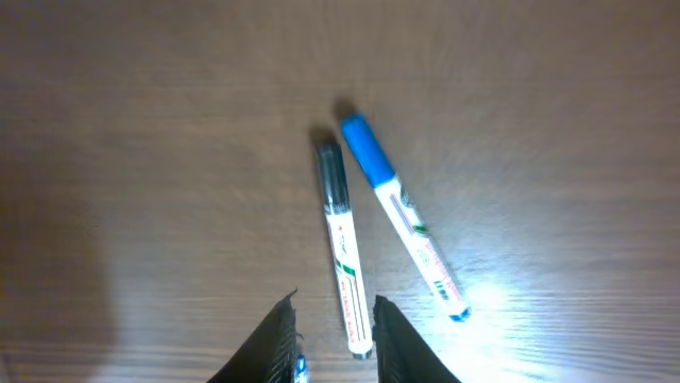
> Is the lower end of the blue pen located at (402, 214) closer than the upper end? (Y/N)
N
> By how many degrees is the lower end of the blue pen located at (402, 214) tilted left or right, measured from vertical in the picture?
right by 28°
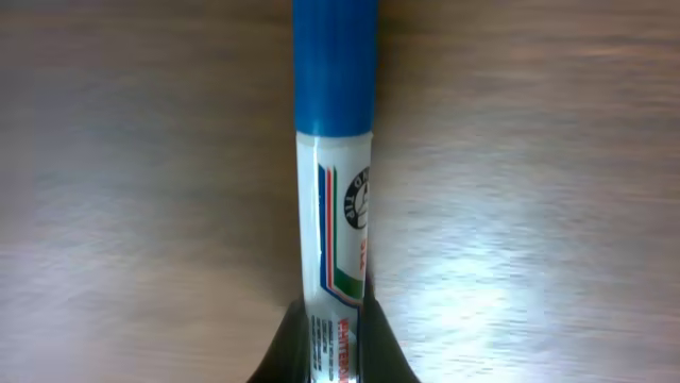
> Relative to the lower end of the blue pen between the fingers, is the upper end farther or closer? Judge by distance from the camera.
closer
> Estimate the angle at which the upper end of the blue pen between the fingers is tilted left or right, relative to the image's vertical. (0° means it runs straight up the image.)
right by 1°
